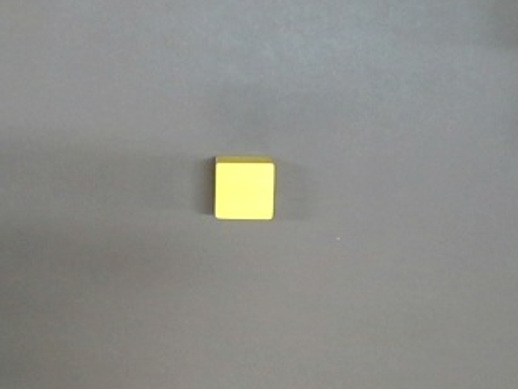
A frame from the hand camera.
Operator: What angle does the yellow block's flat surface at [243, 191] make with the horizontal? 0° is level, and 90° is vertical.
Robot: 7 deg
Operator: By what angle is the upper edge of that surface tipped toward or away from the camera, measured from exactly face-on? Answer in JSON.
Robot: {"direction": "toward", "degrees": 6}
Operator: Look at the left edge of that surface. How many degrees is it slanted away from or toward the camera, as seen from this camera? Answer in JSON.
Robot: {"direction": "away", "degrees": 2}
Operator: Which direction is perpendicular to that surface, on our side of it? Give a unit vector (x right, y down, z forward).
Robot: x=-0.01, y=0.11, z=-0.99
